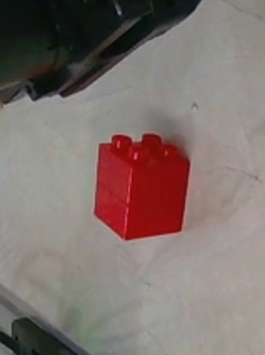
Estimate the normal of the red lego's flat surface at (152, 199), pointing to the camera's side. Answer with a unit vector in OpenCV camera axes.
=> (0.49, 0.35, -0.80)
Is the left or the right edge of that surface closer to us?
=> Left
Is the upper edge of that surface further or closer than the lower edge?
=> Closer
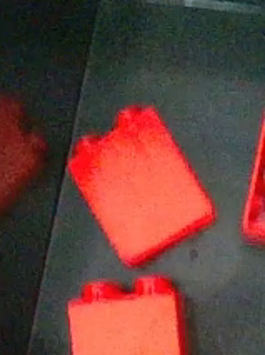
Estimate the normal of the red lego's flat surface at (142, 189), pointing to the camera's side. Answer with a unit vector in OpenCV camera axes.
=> (-0.14, -0.20, -0.97)
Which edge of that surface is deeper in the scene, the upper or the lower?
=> Upper
